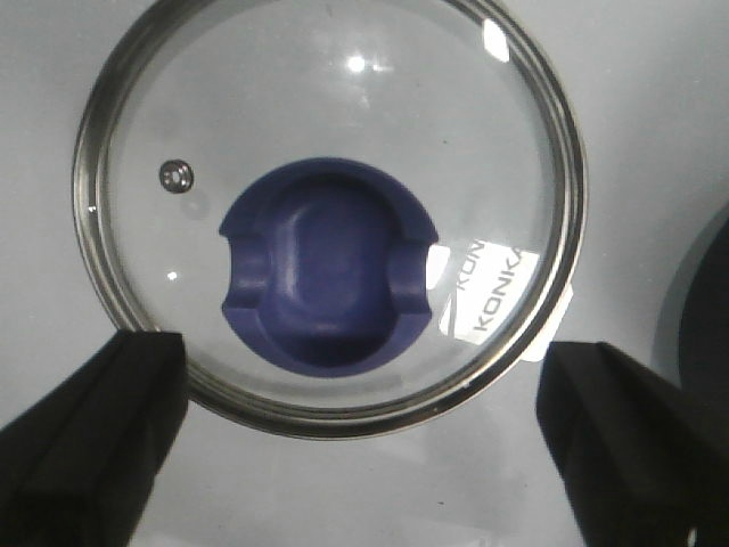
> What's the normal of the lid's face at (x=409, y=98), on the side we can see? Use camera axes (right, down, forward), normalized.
(0.05, 0.34, -0.94)
